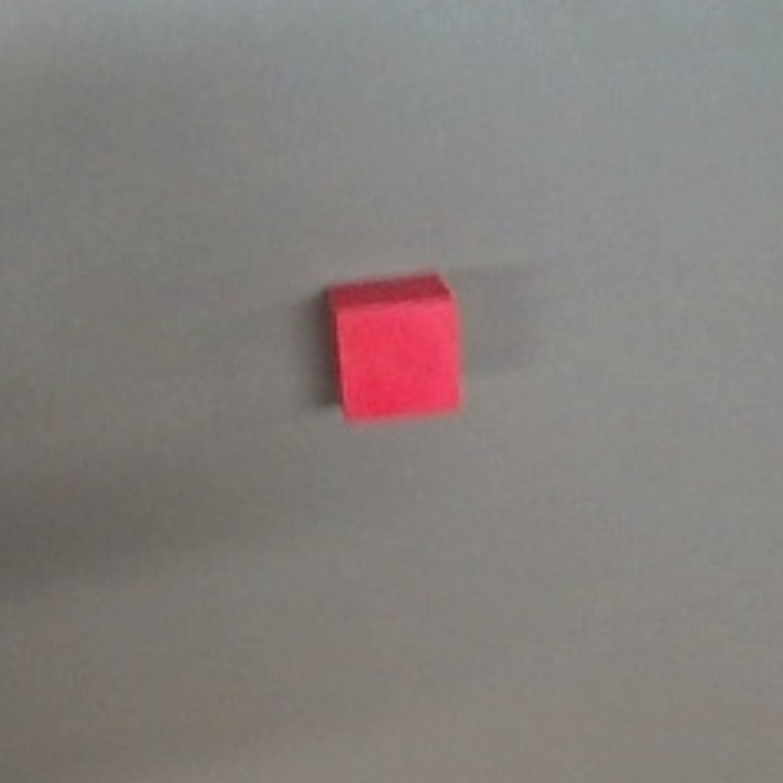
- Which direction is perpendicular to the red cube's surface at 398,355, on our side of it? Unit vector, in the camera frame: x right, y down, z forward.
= (0.04, 0.19, -0.98)
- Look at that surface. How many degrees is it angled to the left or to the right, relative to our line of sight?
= right by 3 deg
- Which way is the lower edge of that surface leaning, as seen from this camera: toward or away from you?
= away
